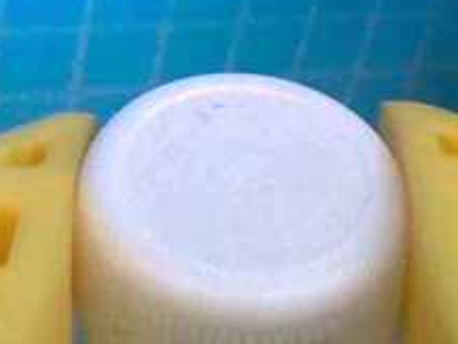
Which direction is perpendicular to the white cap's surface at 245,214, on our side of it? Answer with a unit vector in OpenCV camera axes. (0.04, -0.65, -0.76)
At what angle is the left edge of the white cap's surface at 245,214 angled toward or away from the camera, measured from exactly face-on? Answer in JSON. {"direction": "toward", "degrees": 4}
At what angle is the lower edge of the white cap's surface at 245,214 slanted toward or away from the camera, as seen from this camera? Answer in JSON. {"direction": "toward", "degrees": 38}
